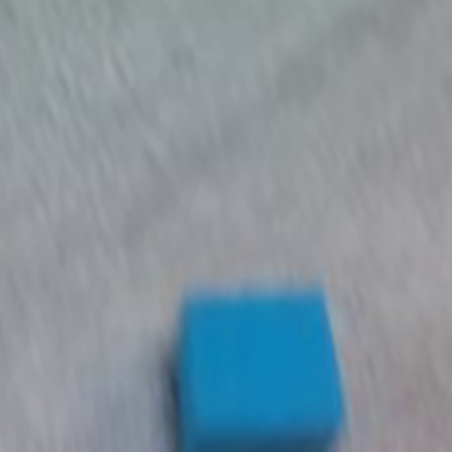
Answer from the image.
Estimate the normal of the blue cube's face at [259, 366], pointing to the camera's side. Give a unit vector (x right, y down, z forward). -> (0.04, -0.47, -0.88)
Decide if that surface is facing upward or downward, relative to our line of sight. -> Up.
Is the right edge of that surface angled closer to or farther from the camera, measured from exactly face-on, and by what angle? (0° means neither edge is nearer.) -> 4° farther.
